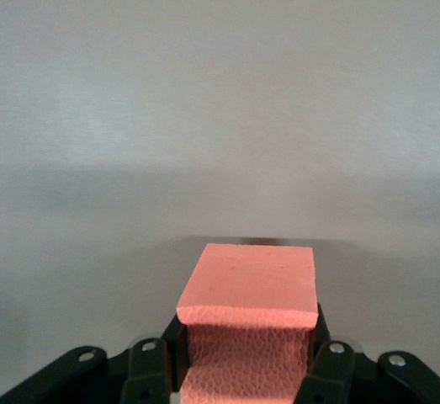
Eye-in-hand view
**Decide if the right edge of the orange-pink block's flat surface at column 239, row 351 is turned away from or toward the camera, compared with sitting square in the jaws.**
Toward.

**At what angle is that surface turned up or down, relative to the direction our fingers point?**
6 deg down.

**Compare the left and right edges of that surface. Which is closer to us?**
Right.

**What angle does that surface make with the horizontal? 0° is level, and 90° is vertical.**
8 deg.

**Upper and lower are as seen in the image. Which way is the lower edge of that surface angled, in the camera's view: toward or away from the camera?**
Away.

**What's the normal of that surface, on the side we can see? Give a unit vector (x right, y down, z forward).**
(-0.30, 0.18, -0.94)

